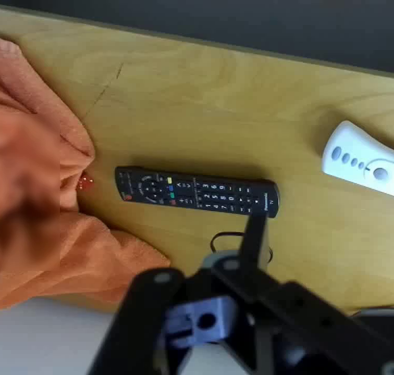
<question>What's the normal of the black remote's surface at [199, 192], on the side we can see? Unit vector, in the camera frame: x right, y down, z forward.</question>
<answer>[-0.38, 0.49, -0.78]</answer>
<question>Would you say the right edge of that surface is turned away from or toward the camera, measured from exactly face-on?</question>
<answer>toward</answer>
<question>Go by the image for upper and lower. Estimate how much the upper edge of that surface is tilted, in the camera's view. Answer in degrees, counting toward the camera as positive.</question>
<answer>33</answer>
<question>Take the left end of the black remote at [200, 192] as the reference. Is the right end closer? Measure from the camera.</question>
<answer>yes</answer>
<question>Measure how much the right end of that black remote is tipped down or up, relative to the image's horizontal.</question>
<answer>down by 6 degrees</answer>
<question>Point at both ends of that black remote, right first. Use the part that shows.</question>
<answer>[279, 201] and [113, 183]</answer>
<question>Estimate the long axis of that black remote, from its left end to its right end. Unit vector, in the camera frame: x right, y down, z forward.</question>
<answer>[0.92, 0.10, -0.39]</answer>
